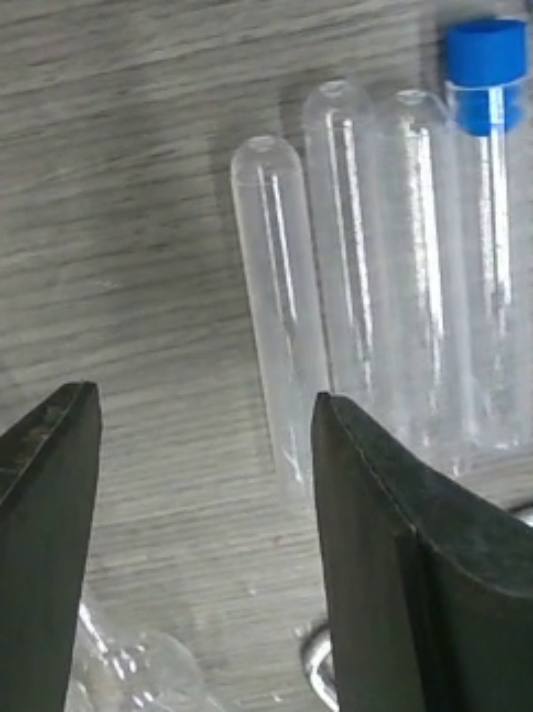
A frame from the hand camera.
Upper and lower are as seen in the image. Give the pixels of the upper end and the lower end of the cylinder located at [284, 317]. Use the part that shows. [267, 136] and [299, 499]
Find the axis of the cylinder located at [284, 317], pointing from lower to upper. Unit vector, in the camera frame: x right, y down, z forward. x=-0.09, y=-0.87, z=-0.49
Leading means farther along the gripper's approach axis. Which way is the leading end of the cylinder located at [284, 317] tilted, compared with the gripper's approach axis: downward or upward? Up.
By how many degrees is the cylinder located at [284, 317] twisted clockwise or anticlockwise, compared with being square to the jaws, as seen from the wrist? Anticlockwise by 8 degrees.
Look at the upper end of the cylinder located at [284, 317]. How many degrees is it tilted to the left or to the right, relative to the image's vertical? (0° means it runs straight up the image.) Left by 5 degrees.
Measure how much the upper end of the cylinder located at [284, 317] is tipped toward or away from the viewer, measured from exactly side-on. Toward by 28 degrees.
